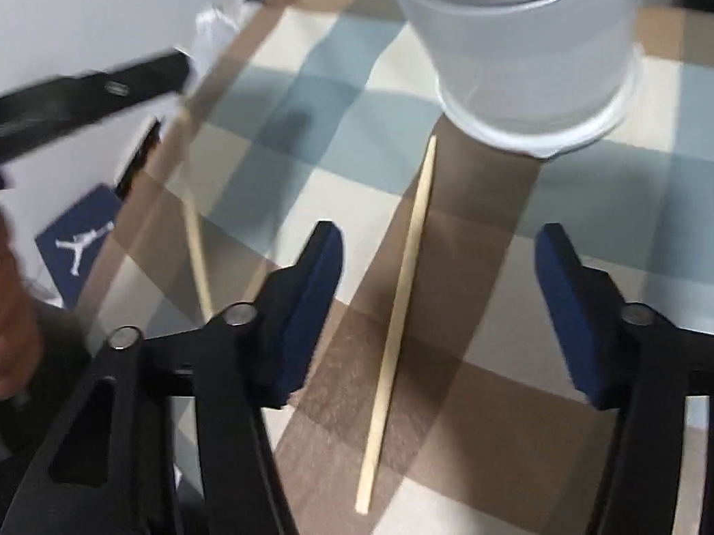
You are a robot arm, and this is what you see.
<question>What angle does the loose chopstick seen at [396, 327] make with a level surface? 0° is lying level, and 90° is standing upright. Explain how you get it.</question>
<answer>Ends: lower [360, 514]; upper [434, 134]
Axis, upper to lower (right, down, forward): [-0.23, 0.96, -0.18]
Up: [-0.43, -0.26, -0.86]
Result: 0°</answer>
